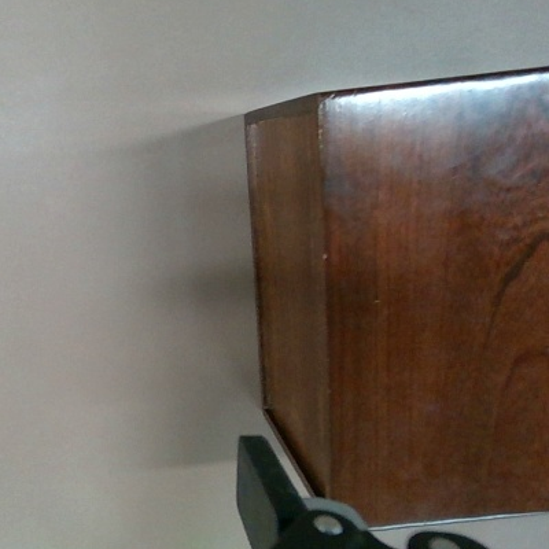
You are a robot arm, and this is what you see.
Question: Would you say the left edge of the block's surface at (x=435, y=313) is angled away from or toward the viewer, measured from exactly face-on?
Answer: Toward.

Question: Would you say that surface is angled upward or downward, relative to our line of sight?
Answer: Down.

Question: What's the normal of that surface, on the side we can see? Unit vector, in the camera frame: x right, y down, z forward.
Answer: (0.28, 0.22, -0.94)

